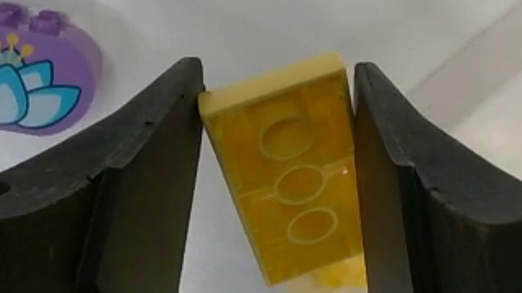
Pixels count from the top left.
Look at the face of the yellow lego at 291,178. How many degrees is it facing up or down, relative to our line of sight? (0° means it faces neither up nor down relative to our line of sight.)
Down by 47 deg.
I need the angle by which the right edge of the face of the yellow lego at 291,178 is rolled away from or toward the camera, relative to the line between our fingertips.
Away by 12 deg.
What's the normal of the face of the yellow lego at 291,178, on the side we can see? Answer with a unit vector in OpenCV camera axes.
x=0.15, y=0.68, z=-0.71
